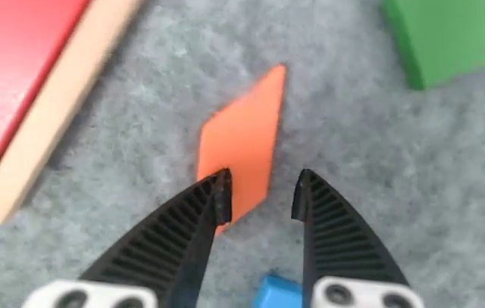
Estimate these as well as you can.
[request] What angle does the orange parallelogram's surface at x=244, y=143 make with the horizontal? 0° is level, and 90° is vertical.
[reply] 1 degree
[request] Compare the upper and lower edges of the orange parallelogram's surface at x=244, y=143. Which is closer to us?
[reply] upper
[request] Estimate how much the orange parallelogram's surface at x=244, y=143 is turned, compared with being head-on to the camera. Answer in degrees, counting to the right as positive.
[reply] 6
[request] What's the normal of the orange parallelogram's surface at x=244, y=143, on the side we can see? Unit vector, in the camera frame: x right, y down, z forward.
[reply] x=0.10, y=0.31, z=-0.95
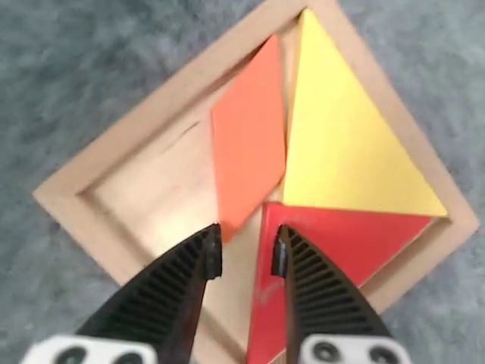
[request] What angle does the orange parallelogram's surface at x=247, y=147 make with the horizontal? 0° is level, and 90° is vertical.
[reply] 3 degrees
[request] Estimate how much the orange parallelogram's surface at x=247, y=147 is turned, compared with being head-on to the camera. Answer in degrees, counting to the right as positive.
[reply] 6
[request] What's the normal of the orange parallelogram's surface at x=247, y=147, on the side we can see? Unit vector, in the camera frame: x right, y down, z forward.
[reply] x=0.09, y=0.10, z=-0.99
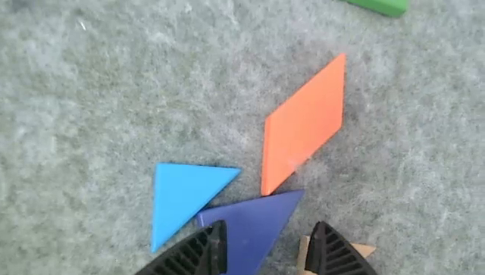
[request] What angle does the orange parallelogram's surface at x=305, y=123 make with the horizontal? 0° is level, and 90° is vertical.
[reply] 2 degrees
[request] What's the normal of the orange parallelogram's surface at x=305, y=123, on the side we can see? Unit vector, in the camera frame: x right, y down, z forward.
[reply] x=0.21, y=-0.16, z=-0.96
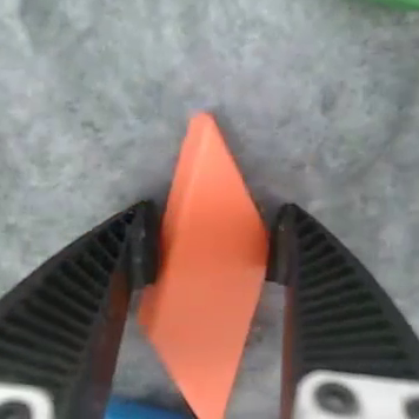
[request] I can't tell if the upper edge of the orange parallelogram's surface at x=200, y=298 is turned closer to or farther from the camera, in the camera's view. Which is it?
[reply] closer
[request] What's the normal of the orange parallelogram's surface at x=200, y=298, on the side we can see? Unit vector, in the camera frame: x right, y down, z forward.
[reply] x=0.26, y=0.32, z=-0.91
